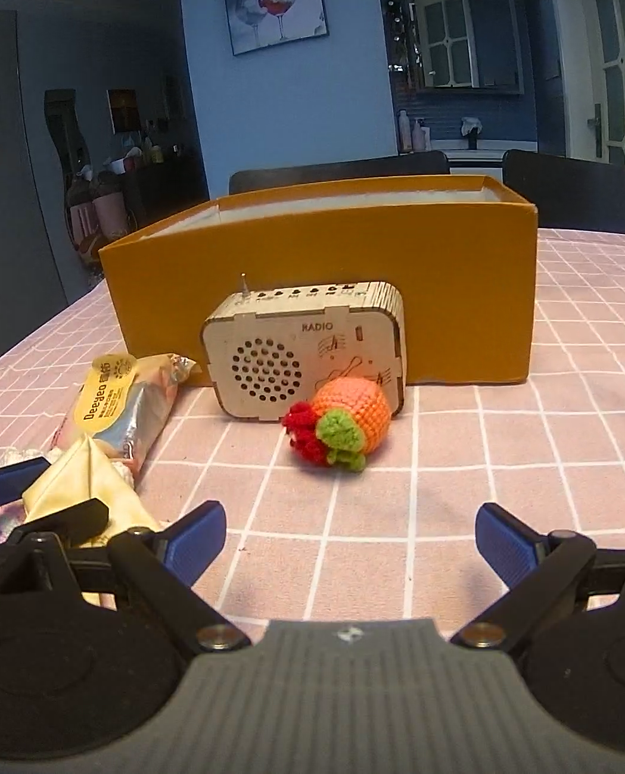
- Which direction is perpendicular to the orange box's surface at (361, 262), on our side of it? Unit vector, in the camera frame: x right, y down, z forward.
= (-0.22, 0.53, -0.82)
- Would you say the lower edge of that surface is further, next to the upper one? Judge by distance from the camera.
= yep
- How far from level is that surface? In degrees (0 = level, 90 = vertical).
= 89 deg
